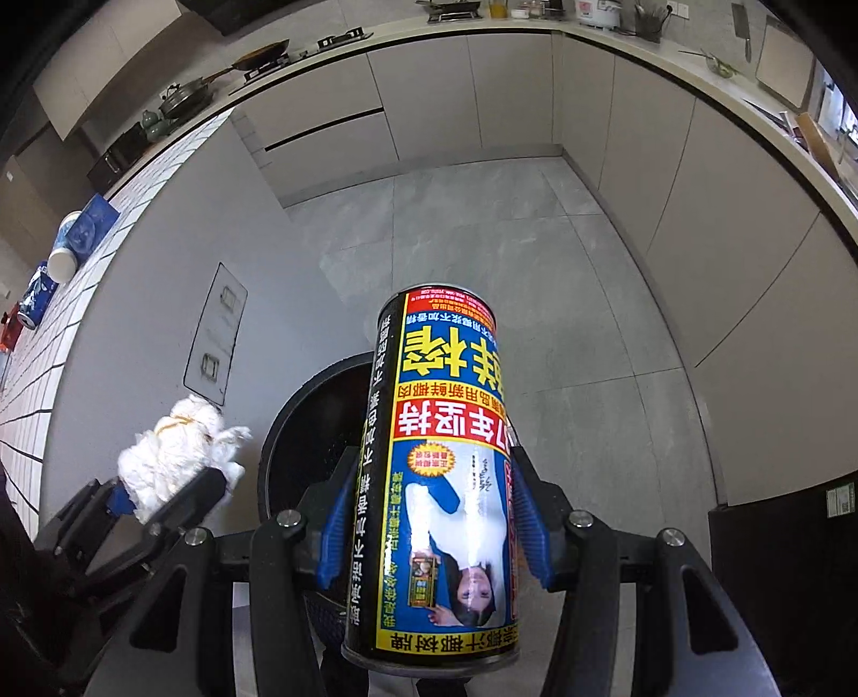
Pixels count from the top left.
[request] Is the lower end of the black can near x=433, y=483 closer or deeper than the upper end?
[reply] closer
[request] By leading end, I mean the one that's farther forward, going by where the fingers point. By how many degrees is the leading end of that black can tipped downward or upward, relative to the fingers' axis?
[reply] 41° up
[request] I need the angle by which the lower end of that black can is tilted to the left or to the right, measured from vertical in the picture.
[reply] 1° right
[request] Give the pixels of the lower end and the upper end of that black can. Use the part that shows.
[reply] x=435, y=677 and x=431, y=284
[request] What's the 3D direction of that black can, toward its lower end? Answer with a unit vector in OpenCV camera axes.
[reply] [0.00, 0.79, -0.61]
